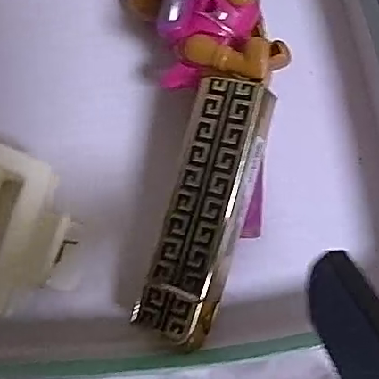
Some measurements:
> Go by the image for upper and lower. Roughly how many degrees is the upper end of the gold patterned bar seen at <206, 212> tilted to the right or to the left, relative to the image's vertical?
15 degrees right
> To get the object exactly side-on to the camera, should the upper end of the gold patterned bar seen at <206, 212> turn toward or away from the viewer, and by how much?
0 degrees
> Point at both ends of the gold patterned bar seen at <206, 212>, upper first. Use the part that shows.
<240, 78> and <167, 345>
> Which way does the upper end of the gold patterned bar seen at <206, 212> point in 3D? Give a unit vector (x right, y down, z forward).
x=0.26, y=-0.97, z=0.03
